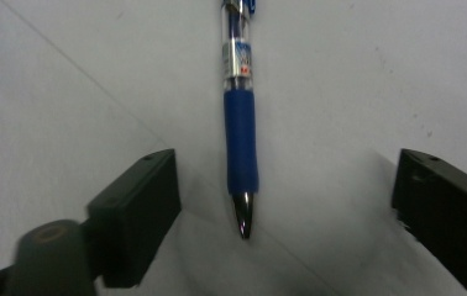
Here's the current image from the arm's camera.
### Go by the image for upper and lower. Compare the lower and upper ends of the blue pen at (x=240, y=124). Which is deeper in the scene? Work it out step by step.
Ends: upper (x=233, y=0); lower (x=246, y=238)
Axis, lower to upper (right, down, forward): [-0.05, -0.99, 0.15]
Result: the upper end

